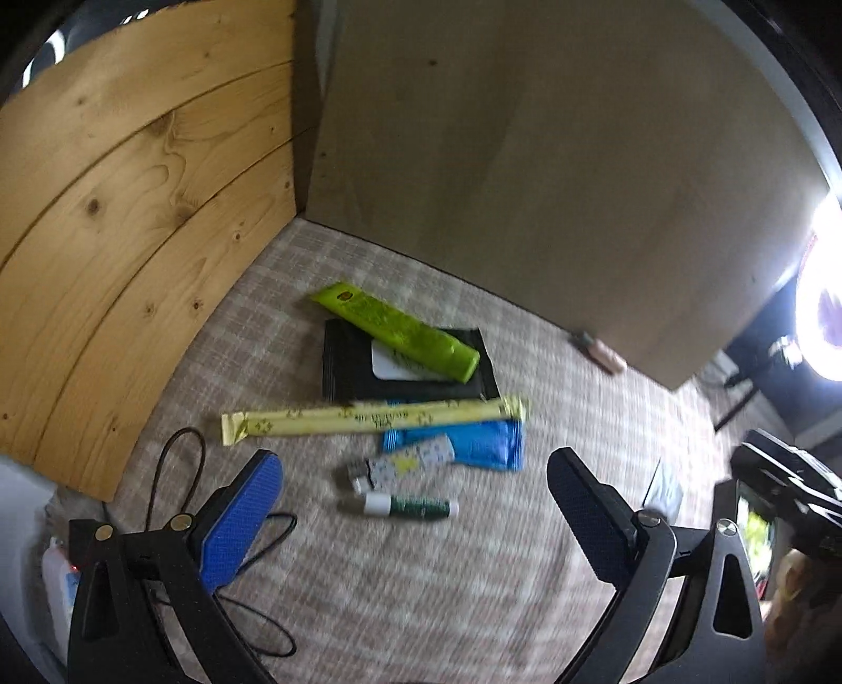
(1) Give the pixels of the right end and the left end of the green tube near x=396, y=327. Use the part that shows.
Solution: x=474, y=371 and x=318, y=284
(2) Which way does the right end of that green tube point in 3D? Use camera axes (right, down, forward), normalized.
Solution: [0.84, 0.47, -0.28]
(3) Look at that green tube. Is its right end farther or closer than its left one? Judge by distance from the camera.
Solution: closer
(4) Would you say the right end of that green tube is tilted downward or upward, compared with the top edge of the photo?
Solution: down
